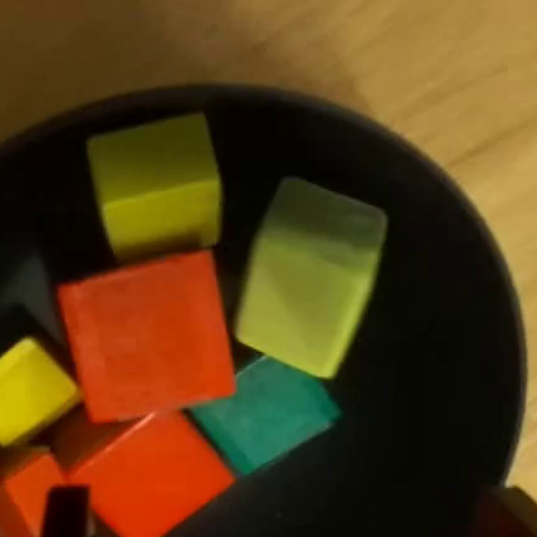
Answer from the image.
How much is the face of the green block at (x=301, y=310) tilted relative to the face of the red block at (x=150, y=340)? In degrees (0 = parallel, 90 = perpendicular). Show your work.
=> Normal (right, down, forward): [-0.37, 0.38, -0.84]
Other normal: [0.25, 0.21, -0.95]
Result: 38 deg
